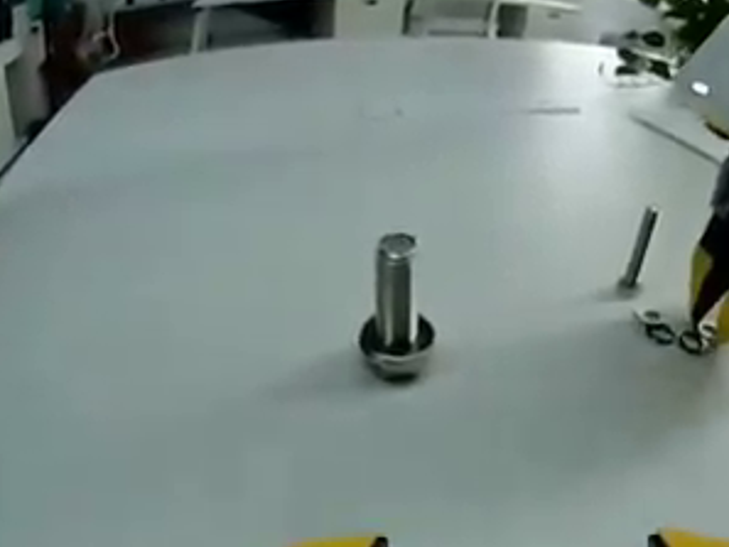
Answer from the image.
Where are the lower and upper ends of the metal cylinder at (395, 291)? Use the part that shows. (398, 349) and (392, 234)
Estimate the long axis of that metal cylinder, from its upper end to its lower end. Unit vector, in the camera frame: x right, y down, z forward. [0.07, 0.85, 0.53]
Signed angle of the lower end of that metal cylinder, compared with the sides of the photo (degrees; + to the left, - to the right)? -3
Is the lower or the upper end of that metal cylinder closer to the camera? Upper.
